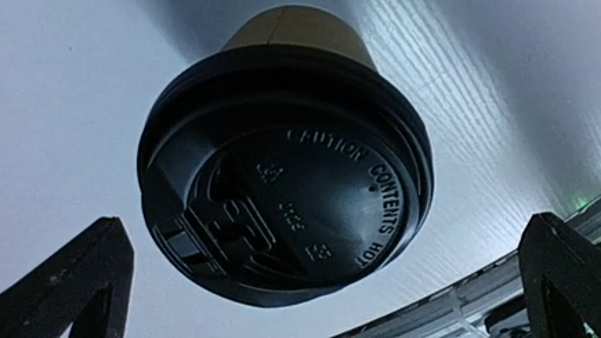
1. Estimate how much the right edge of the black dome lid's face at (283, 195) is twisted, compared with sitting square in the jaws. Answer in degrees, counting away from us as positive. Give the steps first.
Normal (right, down, forward): x=-0.04, y=0.56, z=-0.83
Line between the fingertips: x=1.00, y=-0.01, z=-0.06
Result: 0
